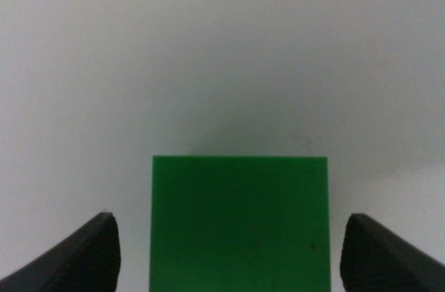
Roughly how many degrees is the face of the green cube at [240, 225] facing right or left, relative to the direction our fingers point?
0°
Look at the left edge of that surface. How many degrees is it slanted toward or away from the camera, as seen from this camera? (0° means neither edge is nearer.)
4° toward the camera
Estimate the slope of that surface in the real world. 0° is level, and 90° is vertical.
1°
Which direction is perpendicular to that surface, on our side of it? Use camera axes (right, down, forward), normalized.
[0.03, -0.09, -1.00]
